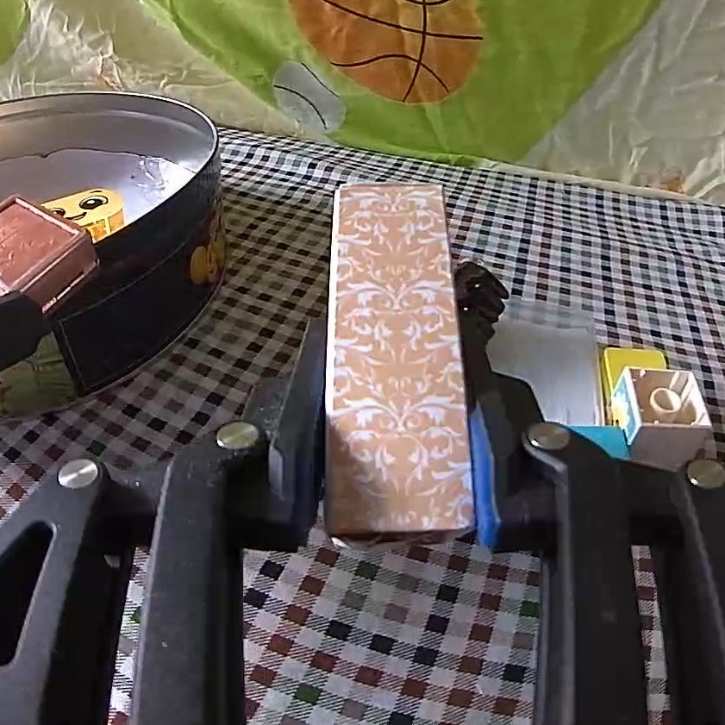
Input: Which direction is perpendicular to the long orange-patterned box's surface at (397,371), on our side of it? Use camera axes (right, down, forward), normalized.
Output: (-0.06, -0.43, -0.90)
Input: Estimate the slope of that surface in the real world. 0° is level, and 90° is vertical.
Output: 21 degrees
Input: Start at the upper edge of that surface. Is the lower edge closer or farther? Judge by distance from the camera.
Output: Closer
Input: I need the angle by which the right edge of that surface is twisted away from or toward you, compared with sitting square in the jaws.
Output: Toward by 2 degrees
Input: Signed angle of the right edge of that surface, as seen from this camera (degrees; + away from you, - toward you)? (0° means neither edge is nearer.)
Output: 0
